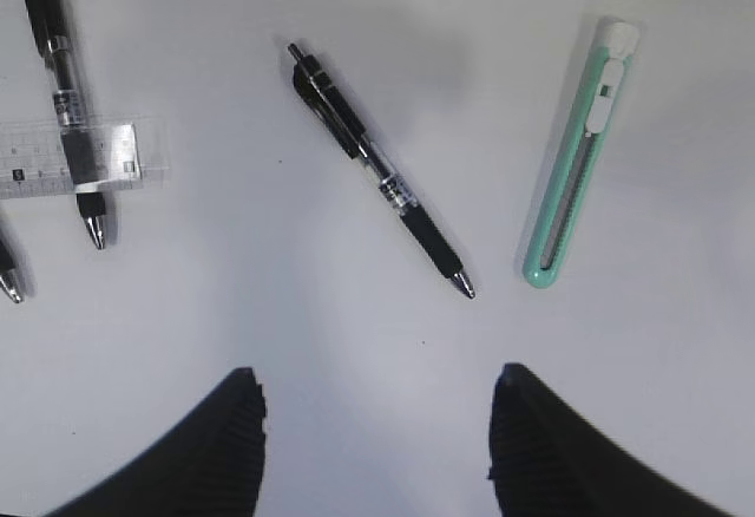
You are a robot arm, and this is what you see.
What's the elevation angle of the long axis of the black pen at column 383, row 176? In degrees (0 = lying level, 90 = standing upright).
0 deg
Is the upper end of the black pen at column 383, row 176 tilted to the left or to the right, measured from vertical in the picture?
left
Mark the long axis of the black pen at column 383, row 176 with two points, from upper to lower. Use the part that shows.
column 286, row 47 and column 474, row 296
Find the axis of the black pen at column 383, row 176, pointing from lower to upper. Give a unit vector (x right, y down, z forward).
x=-0.61, y=-0.78, z=-0.14
